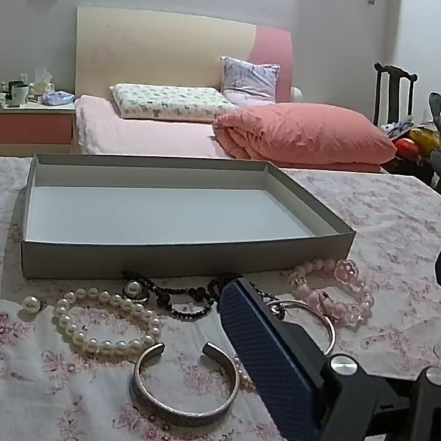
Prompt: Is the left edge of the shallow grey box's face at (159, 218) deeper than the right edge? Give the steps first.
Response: Normal (right, down, forward): x=0.20, y=-0.87, z=-0.45
Result: No

